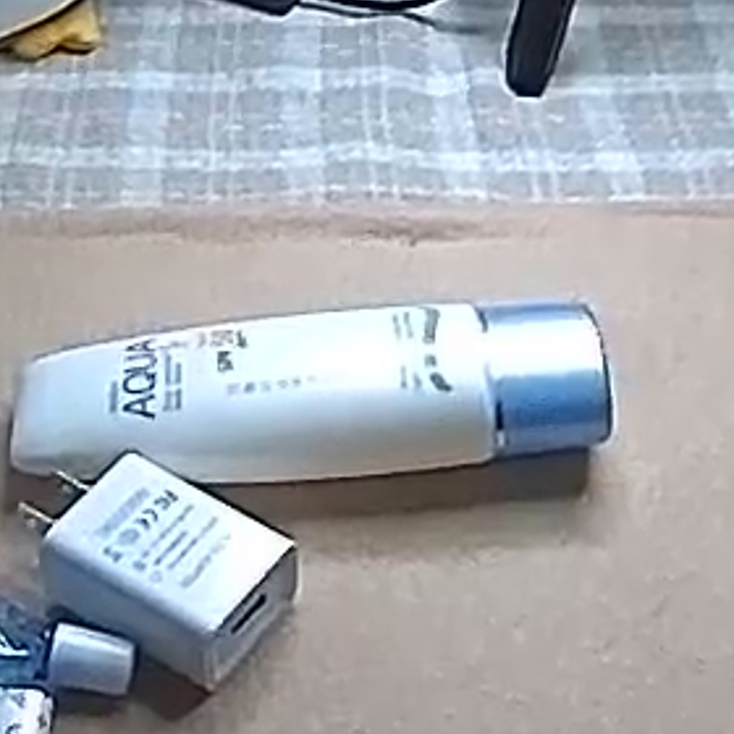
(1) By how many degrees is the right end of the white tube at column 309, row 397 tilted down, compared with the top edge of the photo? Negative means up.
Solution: -4
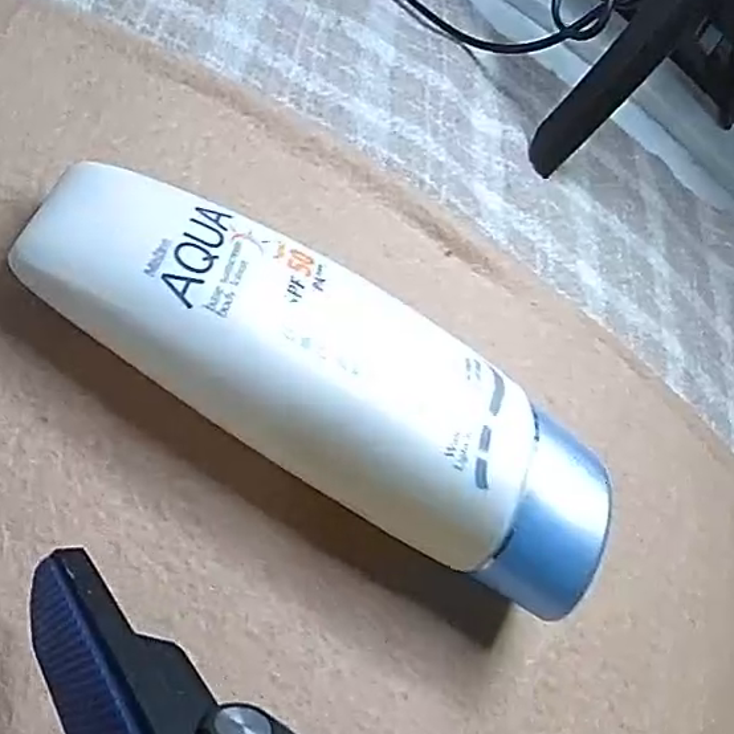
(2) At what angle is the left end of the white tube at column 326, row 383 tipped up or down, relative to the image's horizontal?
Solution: up by 34 degrees
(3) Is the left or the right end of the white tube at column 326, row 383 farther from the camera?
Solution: right
